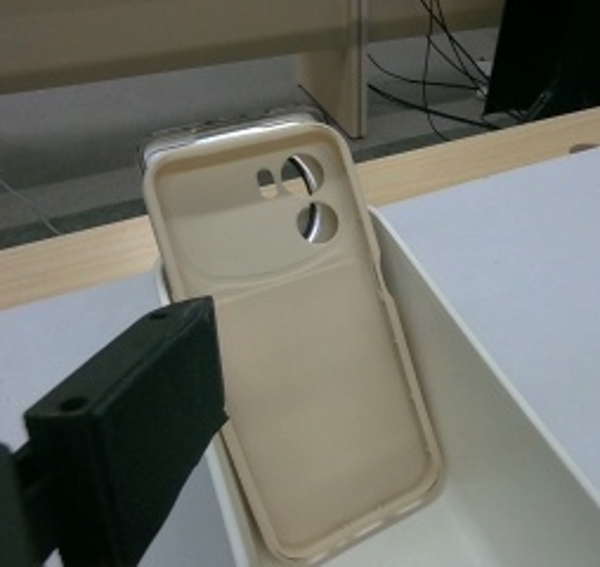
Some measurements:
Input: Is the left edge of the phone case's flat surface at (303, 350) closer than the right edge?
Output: yes
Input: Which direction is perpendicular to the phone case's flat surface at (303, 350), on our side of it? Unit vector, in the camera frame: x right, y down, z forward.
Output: (0.19, -0.02, -0.98)
